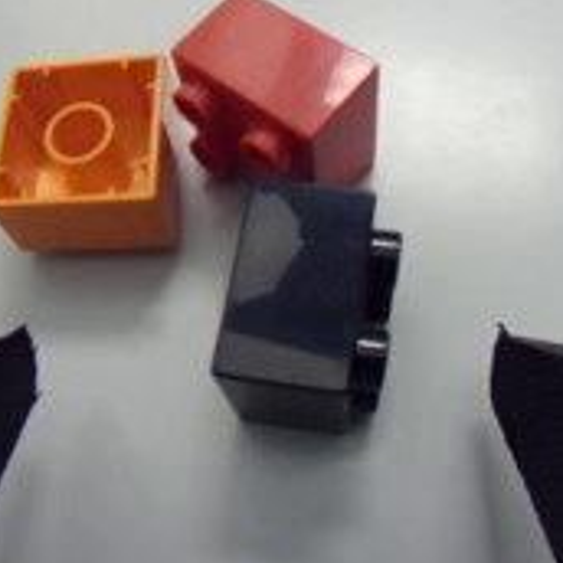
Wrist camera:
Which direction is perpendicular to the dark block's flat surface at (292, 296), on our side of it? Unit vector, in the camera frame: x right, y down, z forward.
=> [-0.06, -0.36, -0.93]
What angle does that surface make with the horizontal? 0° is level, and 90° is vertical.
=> 1 degree
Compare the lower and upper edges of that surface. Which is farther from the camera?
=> The upper edge
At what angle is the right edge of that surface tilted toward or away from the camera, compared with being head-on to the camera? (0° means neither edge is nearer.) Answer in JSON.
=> {"direction": "toward", "degrees": 3}
